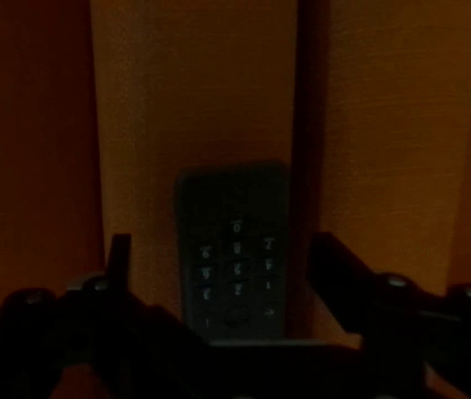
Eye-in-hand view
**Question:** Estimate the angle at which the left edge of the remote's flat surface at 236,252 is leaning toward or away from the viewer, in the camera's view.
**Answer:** 19 degrees toward the viewer

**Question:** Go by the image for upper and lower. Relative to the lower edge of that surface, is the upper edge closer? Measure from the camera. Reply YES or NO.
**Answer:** YES

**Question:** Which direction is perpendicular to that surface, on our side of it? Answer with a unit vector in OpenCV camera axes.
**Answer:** x=0.30, y=0.26, z=-0.92

